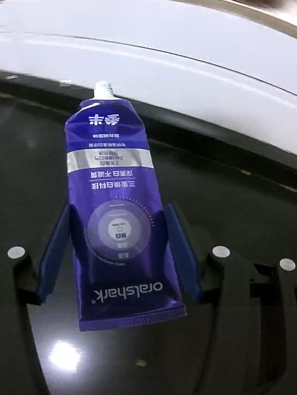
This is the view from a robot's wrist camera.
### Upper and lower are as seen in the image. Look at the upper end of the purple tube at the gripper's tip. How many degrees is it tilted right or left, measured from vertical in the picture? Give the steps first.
Ends: upper column 97, row 82; lower column 137, row 325
Result: 9 degrees left

